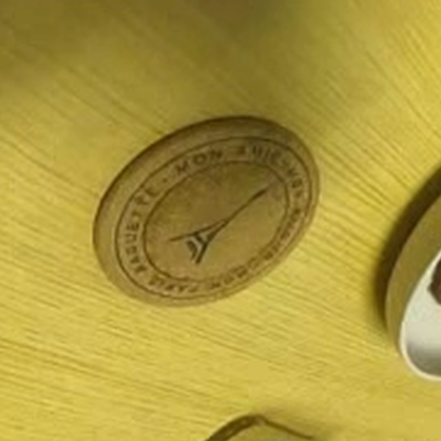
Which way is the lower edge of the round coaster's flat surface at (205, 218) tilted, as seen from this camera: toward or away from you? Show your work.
Normal (right, down, forward): x=0.42, y=0.61, z=-0.67
Result: away
